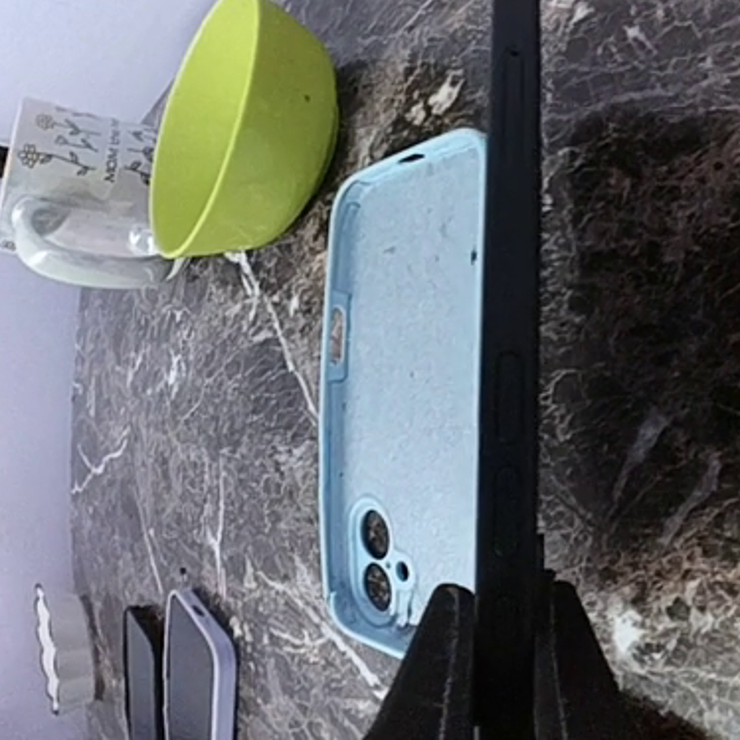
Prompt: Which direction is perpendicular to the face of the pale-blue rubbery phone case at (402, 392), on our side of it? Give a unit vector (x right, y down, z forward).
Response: [-0.81, -0.06, -0.58]

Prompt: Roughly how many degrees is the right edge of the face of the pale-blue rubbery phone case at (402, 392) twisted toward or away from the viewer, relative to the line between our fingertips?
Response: 43° toward

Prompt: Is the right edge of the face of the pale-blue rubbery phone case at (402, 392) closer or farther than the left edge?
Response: Closer

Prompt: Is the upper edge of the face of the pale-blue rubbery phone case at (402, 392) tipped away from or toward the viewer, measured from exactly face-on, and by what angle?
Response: 4° away

